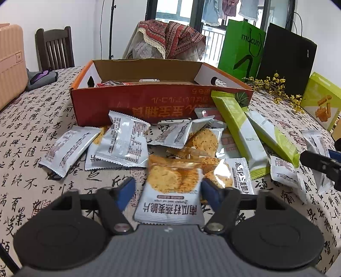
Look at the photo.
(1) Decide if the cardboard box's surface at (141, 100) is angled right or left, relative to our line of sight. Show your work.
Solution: Normal (right, down, forward): [0.30, 0.66, -0.69]
Result: Right
